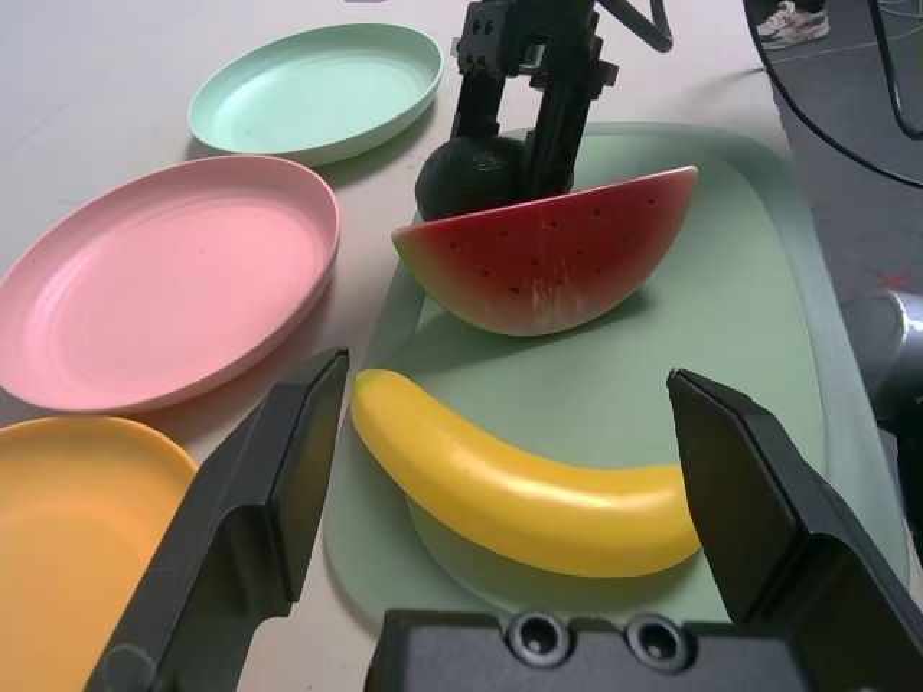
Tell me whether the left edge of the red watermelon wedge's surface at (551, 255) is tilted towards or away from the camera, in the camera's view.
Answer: Towards.
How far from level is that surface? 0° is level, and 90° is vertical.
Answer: 77°.
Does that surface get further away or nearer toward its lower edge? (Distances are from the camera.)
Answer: Further away.
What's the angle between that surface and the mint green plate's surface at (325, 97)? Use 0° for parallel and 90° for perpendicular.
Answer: 75°.
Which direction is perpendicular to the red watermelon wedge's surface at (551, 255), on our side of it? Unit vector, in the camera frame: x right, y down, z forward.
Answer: [0.10, 0.58, -0.81]
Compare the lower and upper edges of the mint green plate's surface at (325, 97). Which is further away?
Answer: Upper.
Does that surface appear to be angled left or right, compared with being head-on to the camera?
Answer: Left.
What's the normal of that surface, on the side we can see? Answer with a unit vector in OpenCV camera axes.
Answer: [-0.16, -0.60, -0.78]
